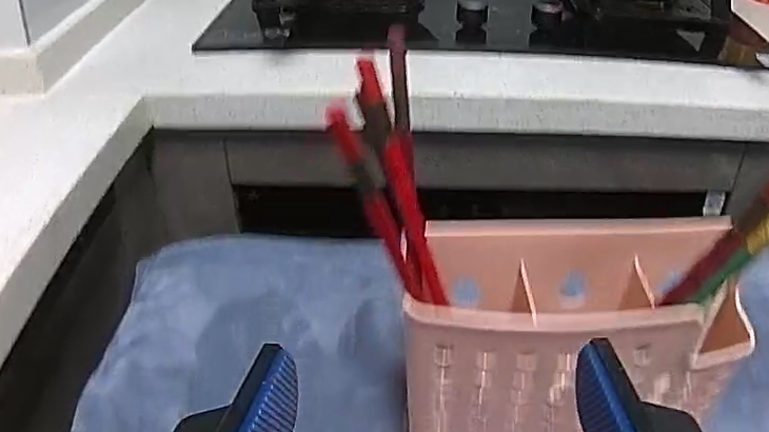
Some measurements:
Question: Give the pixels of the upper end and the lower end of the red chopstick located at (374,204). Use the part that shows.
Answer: (331,105) and (417,302)

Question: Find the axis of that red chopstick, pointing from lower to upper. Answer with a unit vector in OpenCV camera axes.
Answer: [-0.30, -0.70, -0.65]

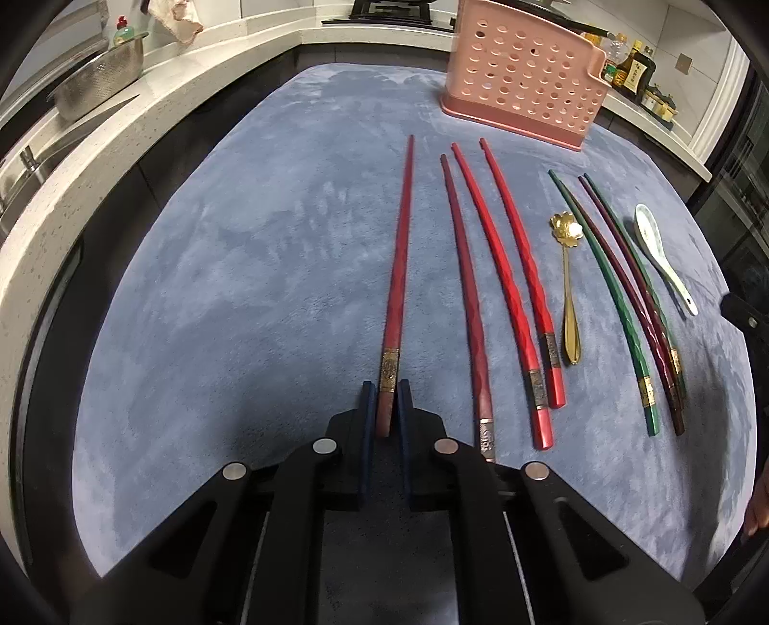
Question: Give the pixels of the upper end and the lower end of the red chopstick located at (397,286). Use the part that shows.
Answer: (411,136) and (381,437)

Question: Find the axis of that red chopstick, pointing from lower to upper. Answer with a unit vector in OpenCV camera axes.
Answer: [0.11, -0.87, 0.48]

